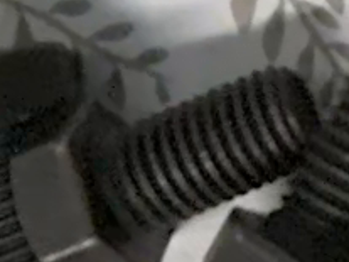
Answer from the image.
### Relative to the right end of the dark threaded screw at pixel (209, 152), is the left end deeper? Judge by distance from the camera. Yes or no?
Yes

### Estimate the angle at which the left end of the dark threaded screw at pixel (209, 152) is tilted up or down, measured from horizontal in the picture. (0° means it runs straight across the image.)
26° down

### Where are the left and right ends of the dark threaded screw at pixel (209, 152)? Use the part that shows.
(97, 207) and (314, 101)

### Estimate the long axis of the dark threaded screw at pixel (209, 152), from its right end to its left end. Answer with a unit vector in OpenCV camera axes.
[-0.85, 0.41, 0.34]

